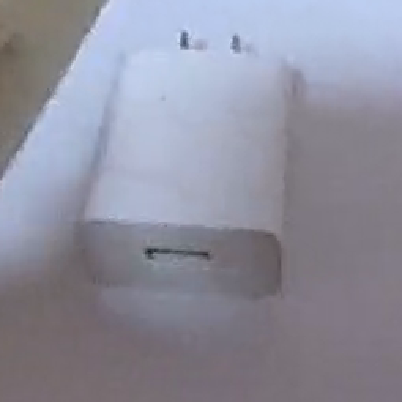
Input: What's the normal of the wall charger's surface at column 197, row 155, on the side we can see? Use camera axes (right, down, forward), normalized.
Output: [-0.02, -0.66, -0.75]
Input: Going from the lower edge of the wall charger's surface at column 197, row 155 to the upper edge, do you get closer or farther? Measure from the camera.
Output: Farther
